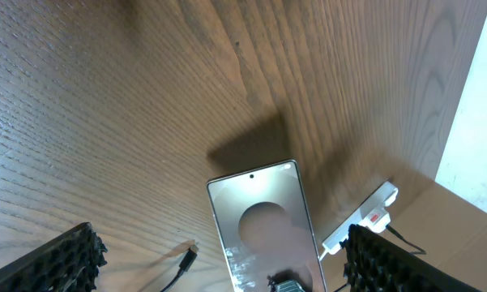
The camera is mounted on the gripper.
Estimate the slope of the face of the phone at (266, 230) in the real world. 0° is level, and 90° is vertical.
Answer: 41°.
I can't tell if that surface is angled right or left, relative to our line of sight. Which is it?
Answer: Right.
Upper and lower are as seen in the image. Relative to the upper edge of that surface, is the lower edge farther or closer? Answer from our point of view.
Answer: Farther.
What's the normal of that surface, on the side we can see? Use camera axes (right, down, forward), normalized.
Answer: x=0.11, y=0.16, z=-0.98
